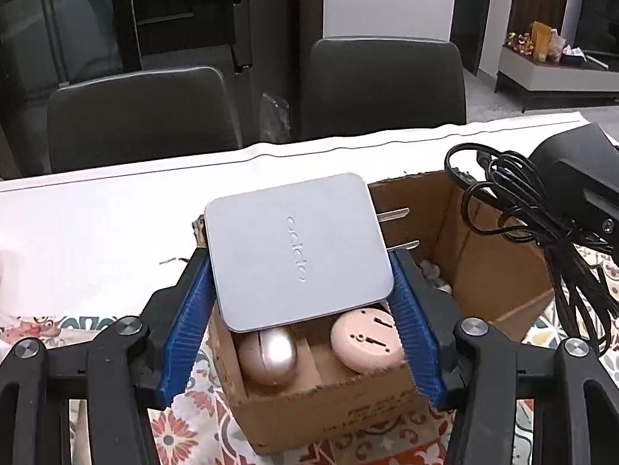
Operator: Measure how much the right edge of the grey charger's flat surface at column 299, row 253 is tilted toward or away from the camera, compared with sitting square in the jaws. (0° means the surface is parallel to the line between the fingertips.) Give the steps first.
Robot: Normal (right, down, forward): x=0.02, y=-0.24, z=-0.97
Line between the fingertips: x=1.00, y=0.00, z=0.04
Result: Toward the camera by 1 degree
